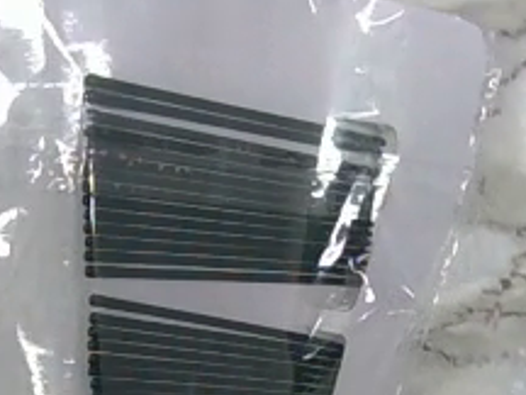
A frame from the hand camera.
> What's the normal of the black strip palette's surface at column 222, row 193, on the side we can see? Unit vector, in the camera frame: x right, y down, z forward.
[0.15, 0.03, -0.99]
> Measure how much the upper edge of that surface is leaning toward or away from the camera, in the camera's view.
Toward by 2 degrees.
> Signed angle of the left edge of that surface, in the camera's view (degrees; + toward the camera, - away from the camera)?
7
